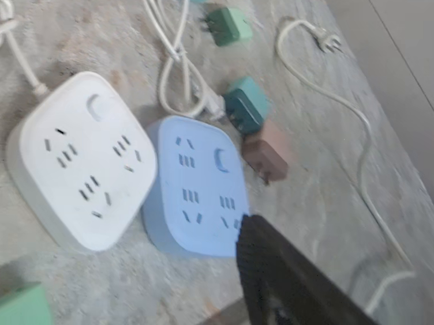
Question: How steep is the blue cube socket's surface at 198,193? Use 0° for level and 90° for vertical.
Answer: 1°

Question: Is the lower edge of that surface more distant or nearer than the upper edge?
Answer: nearer

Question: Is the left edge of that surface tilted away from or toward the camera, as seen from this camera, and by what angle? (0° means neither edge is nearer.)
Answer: toward by 47°

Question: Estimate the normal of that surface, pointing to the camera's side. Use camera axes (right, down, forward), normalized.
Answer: (0.74, -0.24, -0.63)

